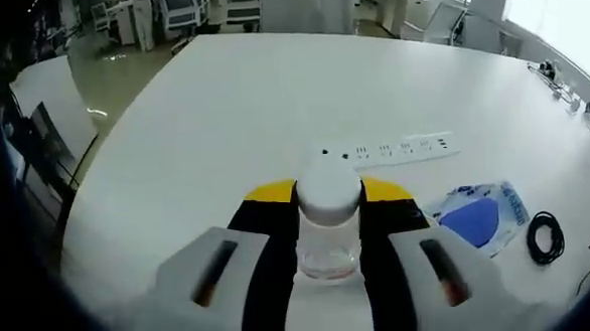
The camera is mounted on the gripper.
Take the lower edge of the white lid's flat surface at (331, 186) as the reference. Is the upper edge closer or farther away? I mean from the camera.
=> Farther away.
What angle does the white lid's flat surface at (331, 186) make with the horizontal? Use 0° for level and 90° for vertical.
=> 6°.
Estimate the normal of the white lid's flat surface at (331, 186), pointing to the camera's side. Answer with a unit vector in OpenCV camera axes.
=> [-0.12, -0.58, -0.80]
